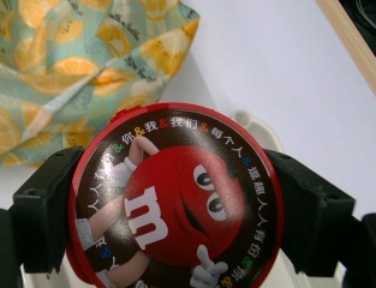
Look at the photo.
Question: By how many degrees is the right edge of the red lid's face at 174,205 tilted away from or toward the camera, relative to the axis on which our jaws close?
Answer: away from the camera by 1 degree

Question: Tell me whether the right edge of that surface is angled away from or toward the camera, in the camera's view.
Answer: away from the camera

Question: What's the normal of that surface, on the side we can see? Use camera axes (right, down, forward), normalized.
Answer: x=0.19, y=-0.11, z=-0.98

